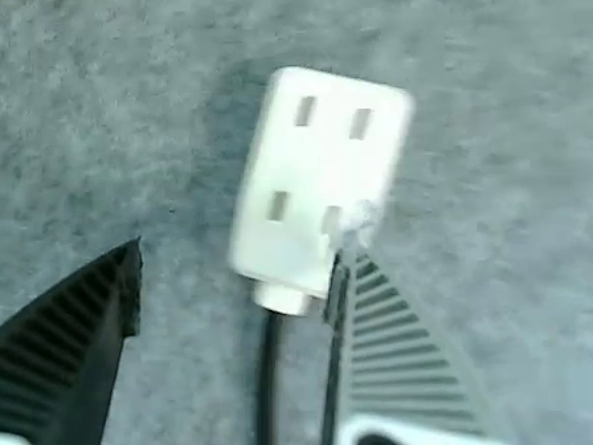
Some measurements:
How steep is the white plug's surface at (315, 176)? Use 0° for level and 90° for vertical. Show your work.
Normal (right, down, forward): [-0.02, 0.08, -1.00]
Up: [-0.01, 0.08, -1.00]
Result: 0°
